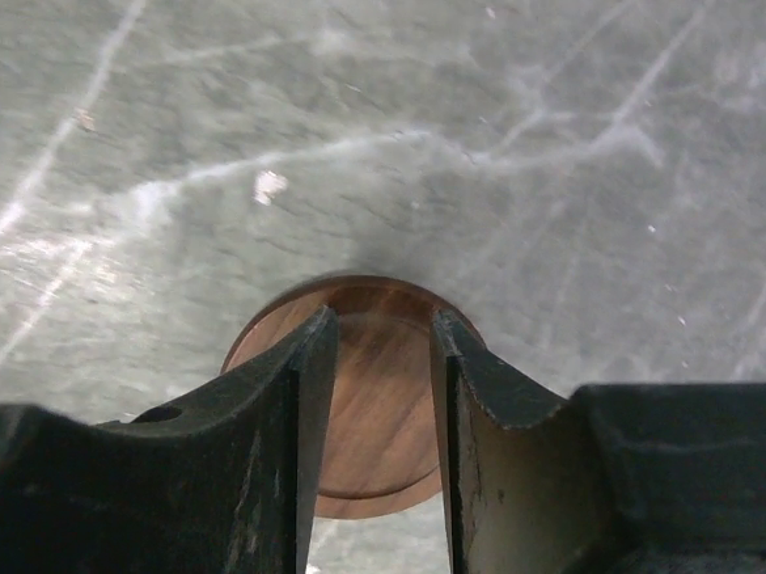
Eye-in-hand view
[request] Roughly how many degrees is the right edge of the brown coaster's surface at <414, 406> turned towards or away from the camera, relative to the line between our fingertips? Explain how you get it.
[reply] Normal (right, down, forward): (0.05, 0.37, -0.93)
Line between the fingertips: (1.00, 0.01, -0.03)
Result: 5 degrees away from the camera
